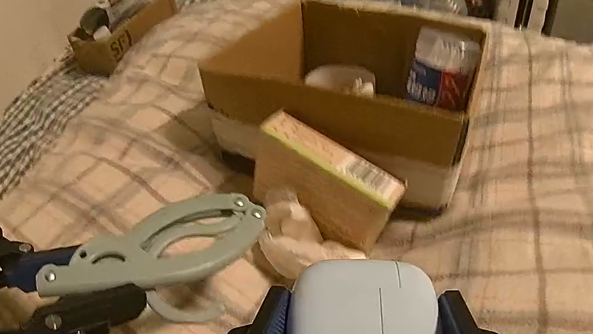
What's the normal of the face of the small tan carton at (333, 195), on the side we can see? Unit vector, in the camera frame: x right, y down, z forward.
(-0.53, 0.41, -0.74)

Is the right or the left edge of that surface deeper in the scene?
Left

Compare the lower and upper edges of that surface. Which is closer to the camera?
Upper

